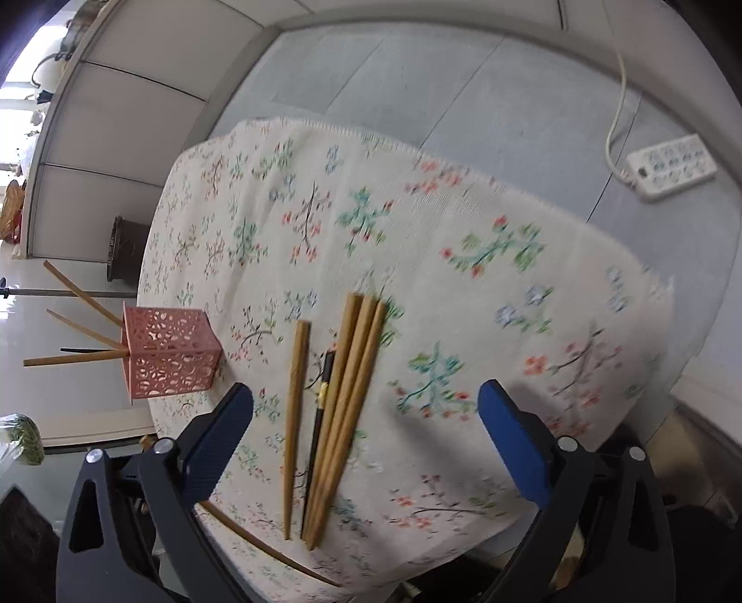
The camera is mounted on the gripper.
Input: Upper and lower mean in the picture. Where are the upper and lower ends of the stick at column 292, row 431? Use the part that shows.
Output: column 304, row 320 and column 287, row 539
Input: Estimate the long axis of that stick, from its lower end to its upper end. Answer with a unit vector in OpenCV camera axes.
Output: [0.16, -0.99, -0.05]
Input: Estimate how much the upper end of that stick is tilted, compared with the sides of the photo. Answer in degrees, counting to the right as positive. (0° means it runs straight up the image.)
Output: 4
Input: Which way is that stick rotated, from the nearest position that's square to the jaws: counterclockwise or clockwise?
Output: CW
